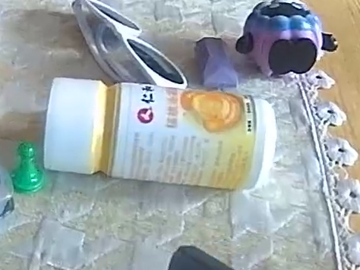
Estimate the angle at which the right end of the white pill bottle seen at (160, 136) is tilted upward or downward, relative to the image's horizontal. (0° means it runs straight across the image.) Down by 6 deg.
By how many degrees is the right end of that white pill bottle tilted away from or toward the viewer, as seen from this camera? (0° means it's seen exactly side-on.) Away by 4 deg.
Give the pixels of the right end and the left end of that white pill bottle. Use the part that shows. (274, 149) and (45, 123)
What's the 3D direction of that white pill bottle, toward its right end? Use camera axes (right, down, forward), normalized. (0.99, 0.11, 0.11)
